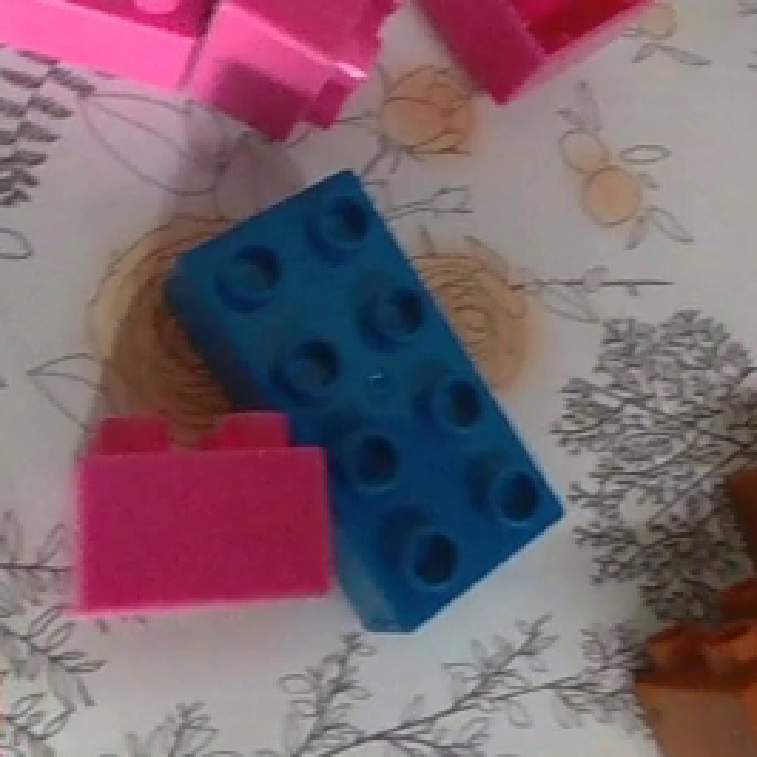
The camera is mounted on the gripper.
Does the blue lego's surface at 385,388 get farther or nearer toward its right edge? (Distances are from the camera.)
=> farther
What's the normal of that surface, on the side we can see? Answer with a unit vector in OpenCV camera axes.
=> (0.29, -0.19, -0.94)
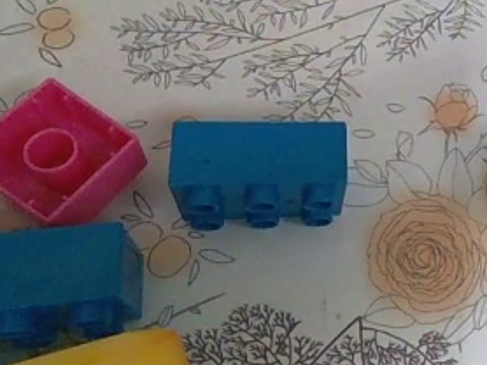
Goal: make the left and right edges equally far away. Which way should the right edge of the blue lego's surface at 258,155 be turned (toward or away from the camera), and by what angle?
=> turn it away from the camera by 2°
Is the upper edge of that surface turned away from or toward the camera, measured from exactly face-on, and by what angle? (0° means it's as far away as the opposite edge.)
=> away by 22°
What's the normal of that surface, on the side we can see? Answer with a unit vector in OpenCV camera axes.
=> (-0.05, -0.34, -0.94)
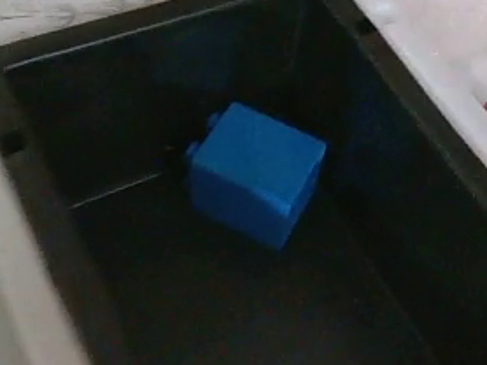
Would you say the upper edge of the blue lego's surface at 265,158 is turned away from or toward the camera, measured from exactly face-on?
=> away
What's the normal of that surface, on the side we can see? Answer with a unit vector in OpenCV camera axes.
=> (0.04, -0.52, -0.85)
